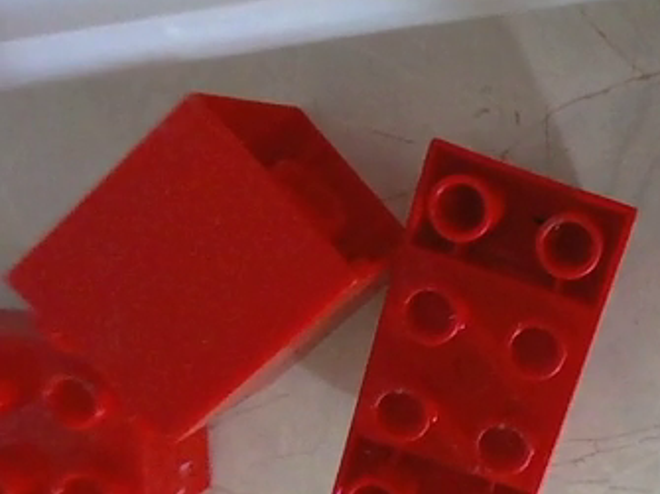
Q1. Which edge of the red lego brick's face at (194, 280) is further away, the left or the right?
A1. Left.

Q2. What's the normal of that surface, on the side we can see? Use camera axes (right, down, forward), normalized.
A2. (-0.39, 0.12, -0.91)

